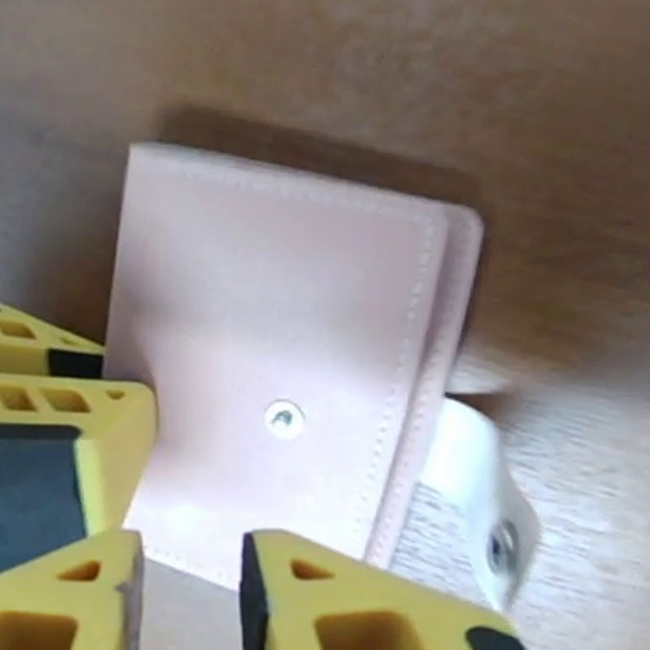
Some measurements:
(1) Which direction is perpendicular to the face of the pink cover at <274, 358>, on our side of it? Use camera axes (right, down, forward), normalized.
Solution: x=-0.22, y=0.25, z=-0.94
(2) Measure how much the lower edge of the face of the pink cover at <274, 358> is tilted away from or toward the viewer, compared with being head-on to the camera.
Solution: 18 degrees away from the viewer.
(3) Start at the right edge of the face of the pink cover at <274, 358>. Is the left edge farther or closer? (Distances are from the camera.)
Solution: Farther.
